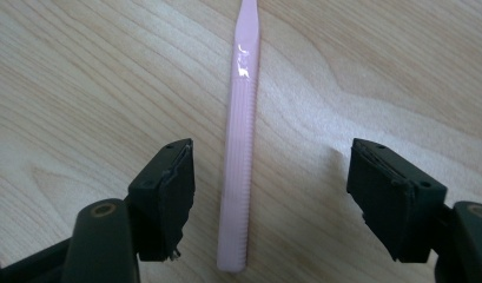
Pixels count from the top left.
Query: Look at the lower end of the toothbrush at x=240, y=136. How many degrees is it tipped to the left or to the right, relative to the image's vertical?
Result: 5 degrees left
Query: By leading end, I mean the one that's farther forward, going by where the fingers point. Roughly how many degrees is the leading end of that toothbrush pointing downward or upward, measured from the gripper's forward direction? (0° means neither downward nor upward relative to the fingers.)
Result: 70 degrees up
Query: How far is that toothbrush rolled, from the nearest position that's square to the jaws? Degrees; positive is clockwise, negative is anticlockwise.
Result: 5
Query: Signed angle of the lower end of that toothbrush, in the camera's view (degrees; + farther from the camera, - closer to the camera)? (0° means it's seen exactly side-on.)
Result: -4
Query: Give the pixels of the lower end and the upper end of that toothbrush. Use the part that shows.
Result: x=229, y=271 and x=251, y=0
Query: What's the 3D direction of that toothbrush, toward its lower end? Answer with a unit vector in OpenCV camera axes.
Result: [-0.08, 1.00, -0.04]
